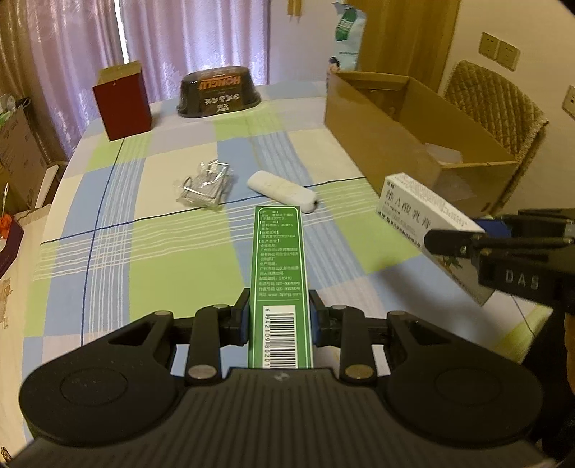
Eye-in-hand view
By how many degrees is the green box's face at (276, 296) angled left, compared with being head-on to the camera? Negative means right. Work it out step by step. Normal (right, down, forward): [-0.01, -0.62, -0.78]
Result: 3
